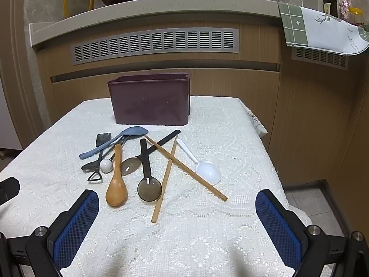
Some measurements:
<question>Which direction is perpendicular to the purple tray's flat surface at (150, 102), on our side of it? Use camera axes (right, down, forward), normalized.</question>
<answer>x=-0.12, y=0.51, z=-0.85</answer>
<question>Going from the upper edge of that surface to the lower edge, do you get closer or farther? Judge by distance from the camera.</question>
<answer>Farther.</answer>
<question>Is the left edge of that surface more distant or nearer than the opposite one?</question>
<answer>More distant.</answer>
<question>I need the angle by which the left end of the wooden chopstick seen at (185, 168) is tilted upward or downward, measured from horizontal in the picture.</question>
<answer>38° upward.</answer>
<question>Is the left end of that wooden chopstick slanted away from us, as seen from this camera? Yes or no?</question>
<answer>Yes.</answer>
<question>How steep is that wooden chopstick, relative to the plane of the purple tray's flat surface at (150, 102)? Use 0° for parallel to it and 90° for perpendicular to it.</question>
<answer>44°.</answer>
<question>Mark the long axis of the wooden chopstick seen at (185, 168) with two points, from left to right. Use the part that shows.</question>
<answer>(144, 136) and (226, 199)</answer>
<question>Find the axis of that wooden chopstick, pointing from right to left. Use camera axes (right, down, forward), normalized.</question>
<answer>x=-0.63, y=-0.38, z=0.67</answer>
